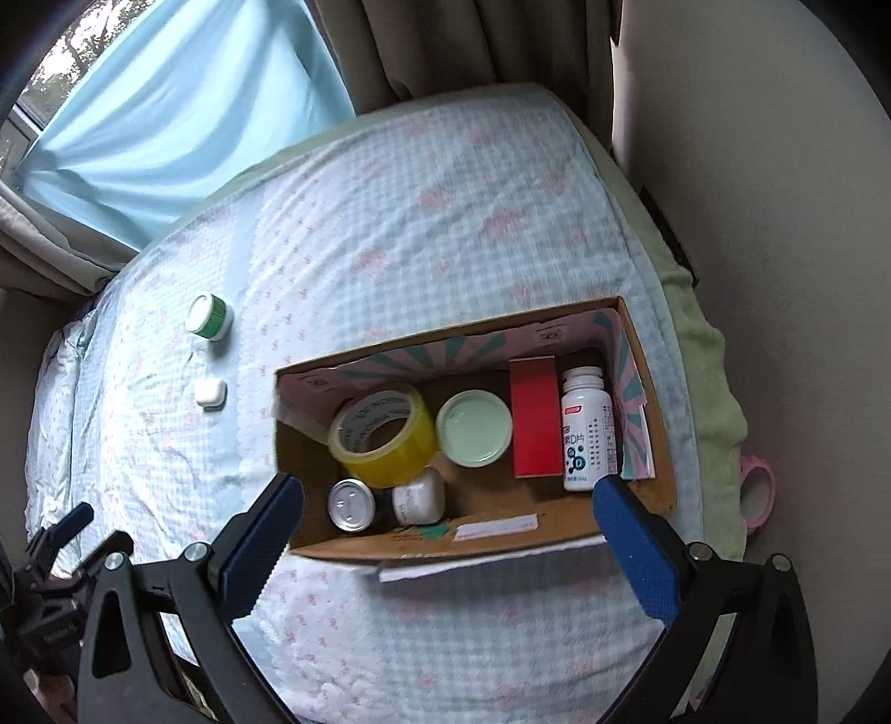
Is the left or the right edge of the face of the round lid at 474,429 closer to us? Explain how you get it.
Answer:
Normal (right, down, forward): (-0.25, -0.29, -0.92)
Result: right
